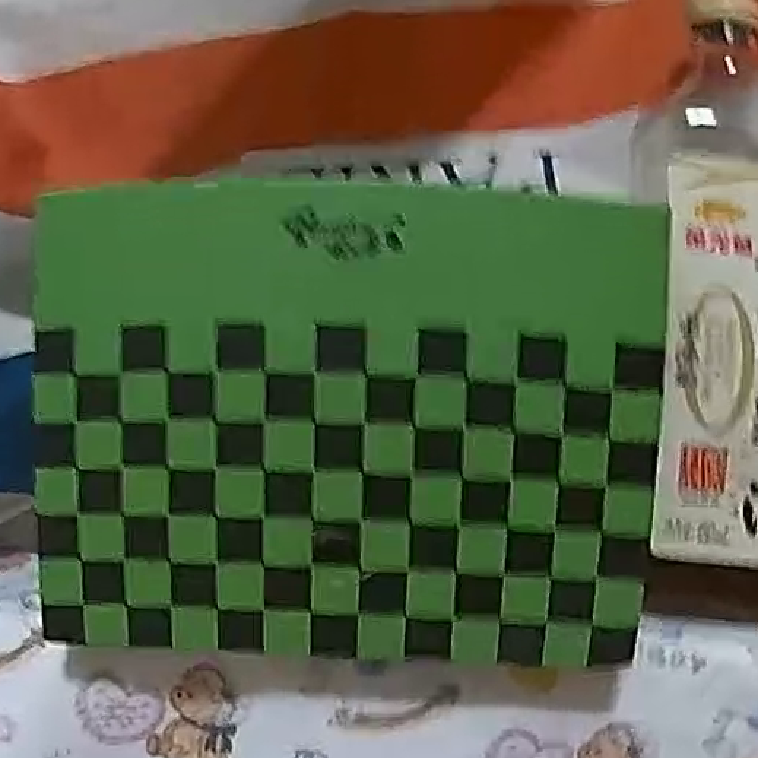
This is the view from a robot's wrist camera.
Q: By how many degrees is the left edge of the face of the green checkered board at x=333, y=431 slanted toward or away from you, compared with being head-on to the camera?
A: 3° away.
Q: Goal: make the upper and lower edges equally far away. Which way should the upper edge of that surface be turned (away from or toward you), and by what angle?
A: Turn it 5° away from me.
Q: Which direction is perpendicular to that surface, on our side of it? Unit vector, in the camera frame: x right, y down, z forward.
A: (-0.01, 0.03, -1.00)
